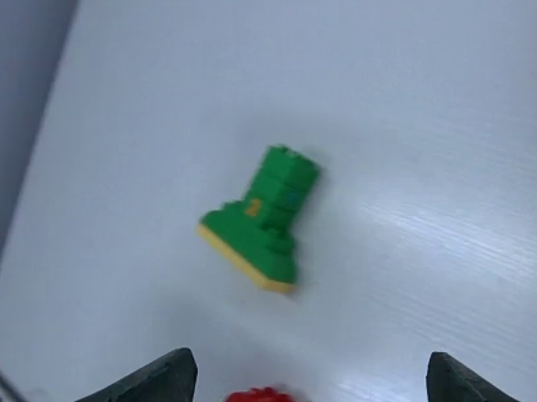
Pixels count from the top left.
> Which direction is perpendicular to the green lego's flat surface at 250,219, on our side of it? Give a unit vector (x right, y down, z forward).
[-0.62, -0.24, -0.75]
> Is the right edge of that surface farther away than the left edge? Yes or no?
No.
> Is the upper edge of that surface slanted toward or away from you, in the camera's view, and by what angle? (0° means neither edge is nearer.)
16 degrees away.
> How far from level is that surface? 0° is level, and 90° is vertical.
1 degree.
